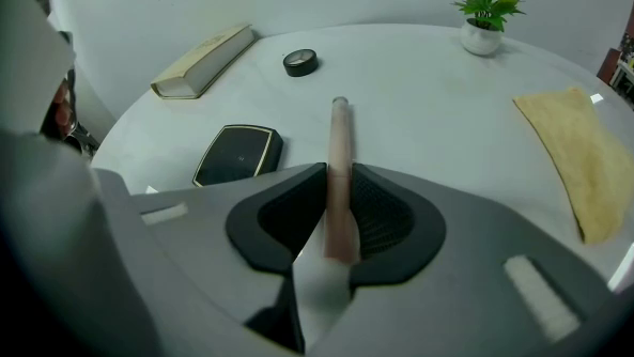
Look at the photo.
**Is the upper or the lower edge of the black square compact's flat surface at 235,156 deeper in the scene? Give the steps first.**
Normal (right, down, forward): (-0.26, -0.33, -0.91)
Result: the upper edge

